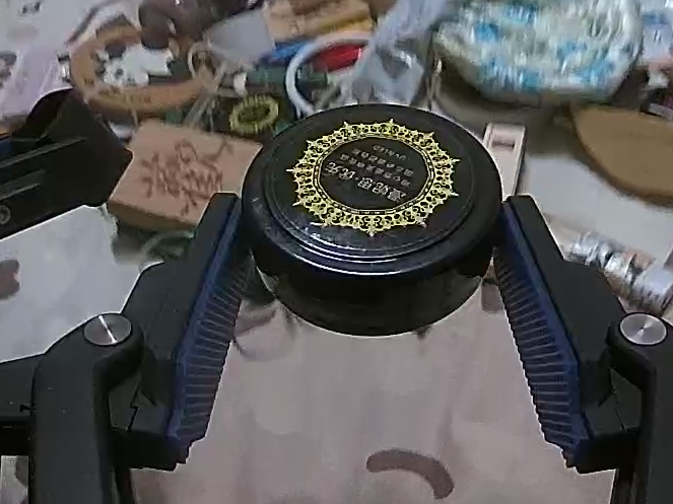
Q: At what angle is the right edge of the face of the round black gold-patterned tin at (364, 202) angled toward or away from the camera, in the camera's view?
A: 4 degrees toward
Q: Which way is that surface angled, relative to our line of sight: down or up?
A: up
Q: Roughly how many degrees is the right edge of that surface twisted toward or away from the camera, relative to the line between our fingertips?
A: 2 degrees toward
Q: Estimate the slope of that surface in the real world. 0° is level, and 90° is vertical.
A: 10 degrees
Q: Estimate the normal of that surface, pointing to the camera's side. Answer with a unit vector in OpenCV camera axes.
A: x=-0.08, y=-0.60, z=-0.79
